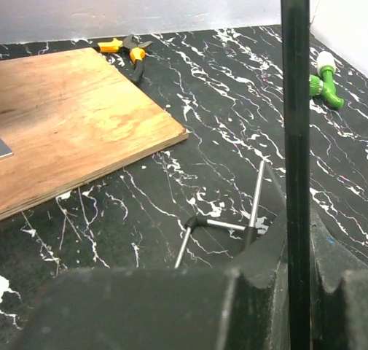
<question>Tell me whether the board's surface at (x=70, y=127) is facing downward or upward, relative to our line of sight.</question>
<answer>Up.</answer>
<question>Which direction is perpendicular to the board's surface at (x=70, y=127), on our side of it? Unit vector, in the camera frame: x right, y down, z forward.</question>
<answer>x=0.06, y=-0.66, z=-0.75</answer>
